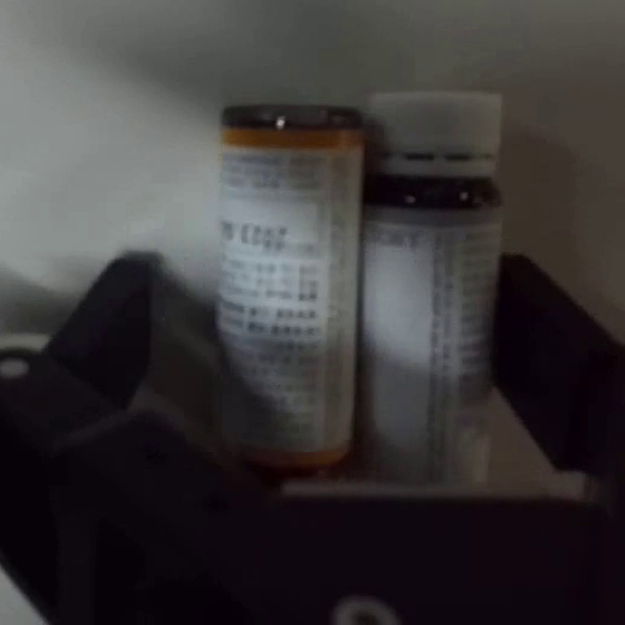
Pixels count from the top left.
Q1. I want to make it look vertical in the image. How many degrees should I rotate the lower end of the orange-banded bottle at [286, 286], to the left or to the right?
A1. 0°

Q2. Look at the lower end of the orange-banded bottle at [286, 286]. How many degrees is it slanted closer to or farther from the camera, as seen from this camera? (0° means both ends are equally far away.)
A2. 12° farther

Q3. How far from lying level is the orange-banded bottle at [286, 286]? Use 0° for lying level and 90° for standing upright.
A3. 2°

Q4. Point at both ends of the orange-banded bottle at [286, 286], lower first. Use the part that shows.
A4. [285, 476] and [287, 104]

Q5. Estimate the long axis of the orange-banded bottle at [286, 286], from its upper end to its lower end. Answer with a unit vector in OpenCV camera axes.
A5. (-0.02, 0.97, 0.22)

